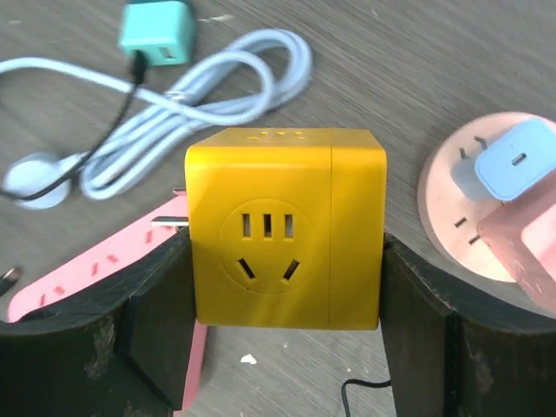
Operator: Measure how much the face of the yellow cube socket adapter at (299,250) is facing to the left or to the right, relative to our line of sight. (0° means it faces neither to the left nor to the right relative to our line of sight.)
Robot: To the left by 3 deg.
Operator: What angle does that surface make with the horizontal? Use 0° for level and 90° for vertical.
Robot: 18 deg.
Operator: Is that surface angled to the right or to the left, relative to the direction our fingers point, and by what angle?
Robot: To the left by 4 deg.
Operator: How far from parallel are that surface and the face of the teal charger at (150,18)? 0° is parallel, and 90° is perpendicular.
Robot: 32 deg.
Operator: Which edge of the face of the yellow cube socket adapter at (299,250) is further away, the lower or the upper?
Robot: The lower edge.
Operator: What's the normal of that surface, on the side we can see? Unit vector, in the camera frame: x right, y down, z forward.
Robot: (-0.10, 0.29, -0.95)
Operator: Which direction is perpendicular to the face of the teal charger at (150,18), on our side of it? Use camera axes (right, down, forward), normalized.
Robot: (-0.16, -0.26, -0.95)
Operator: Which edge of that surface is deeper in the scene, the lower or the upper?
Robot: The upper edge.
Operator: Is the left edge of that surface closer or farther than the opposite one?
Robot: Farther.
